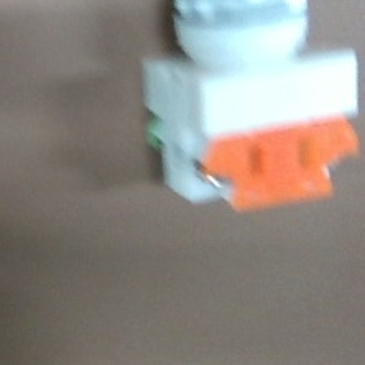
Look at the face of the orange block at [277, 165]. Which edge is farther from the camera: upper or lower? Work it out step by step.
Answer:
Normal (right, down, forward): [0.46, 0.35, -0.82]
Result: The lower edge.
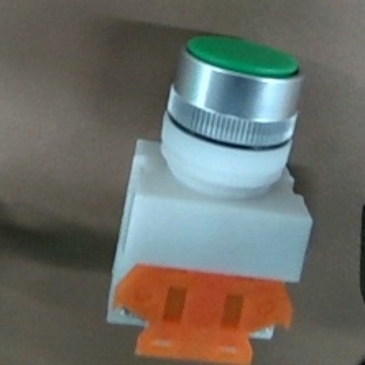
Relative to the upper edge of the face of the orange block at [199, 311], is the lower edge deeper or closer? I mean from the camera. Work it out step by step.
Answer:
Normal (right, down, forward): [0.07, 0.42, -0.91]
Result: Deeper.
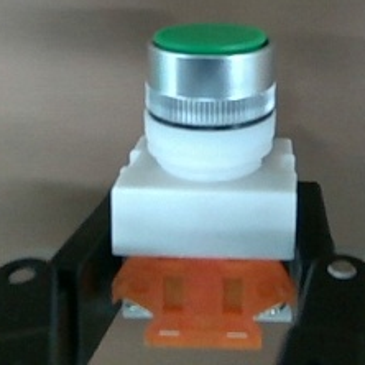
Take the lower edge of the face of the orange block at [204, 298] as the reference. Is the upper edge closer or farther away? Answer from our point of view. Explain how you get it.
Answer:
Normal (right, down, forward): [-0.06, 0.35, -0.94]
Result: Closer.
